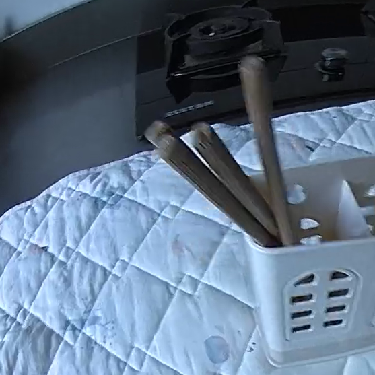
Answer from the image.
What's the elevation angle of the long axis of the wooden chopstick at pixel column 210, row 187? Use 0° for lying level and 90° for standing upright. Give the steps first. Ends: right column 273, row 248; left column 149, row 125
Axis, left to right (right, down, forward): x=0.49, y=0.42, z=0.76
Up: x=-0.20, y=-0.73, z=-0.65
Result: 65 deg
